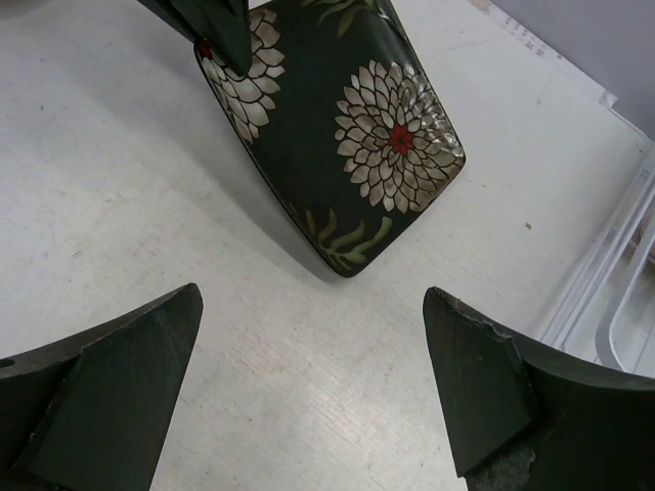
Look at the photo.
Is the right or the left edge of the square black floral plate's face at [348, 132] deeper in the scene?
The right edge
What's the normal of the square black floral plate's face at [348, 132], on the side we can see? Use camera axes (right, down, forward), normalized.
(0.29, 0.00, -0.96)
